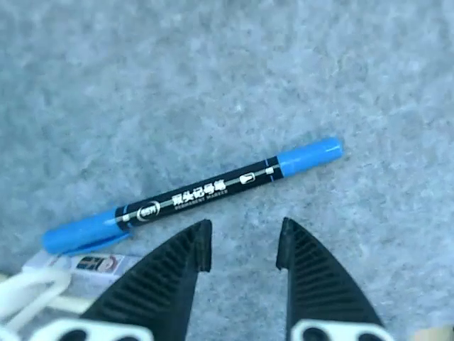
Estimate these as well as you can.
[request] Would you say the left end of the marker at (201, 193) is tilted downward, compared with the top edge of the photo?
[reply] Yes.
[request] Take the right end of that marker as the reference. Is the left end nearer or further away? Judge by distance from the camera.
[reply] Further away.
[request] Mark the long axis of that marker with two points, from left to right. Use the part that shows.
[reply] (43, 249) and (341, 144)
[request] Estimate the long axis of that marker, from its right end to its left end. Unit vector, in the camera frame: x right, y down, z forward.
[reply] (-0.92, 0.33, 0.20)
